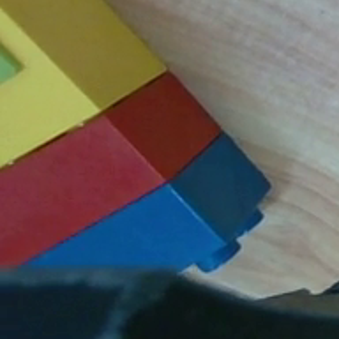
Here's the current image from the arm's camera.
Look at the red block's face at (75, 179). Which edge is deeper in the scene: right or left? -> left
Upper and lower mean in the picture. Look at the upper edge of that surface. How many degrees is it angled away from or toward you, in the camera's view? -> toward by 25°
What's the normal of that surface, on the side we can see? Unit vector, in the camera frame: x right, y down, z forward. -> (-0.34, 0.39, -0.86)
